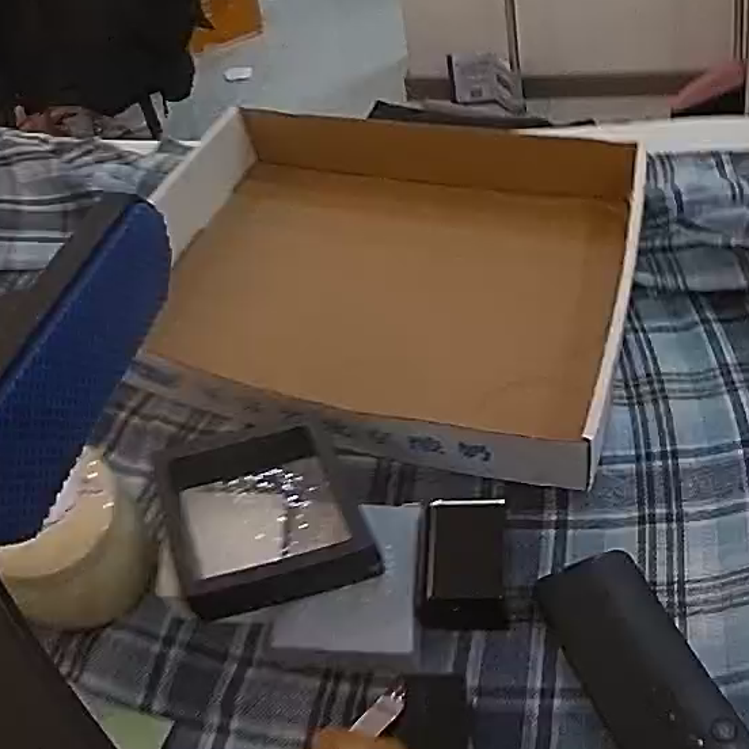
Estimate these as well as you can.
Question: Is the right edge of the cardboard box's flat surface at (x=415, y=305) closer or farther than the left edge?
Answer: Closer

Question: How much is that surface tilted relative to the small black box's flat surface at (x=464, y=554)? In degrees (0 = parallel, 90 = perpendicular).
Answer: 3 degrees

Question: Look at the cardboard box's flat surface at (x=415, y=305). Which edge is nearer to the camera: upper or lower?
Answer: The lower edge

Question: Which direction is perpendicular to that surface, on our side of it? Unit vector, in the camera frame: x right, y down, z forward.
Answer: (-0.17, -0.61, -0.77)

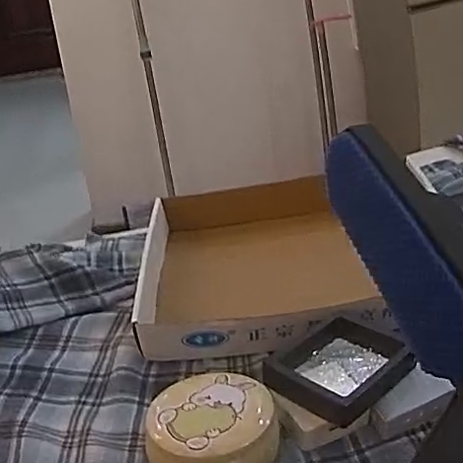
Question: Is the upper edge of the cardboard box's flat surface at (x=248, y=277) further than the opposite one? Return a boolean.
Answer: True

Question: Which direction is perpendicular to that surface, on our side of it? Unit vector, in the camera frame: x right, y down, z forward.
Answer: (-0.10, -0.83, -0.56)

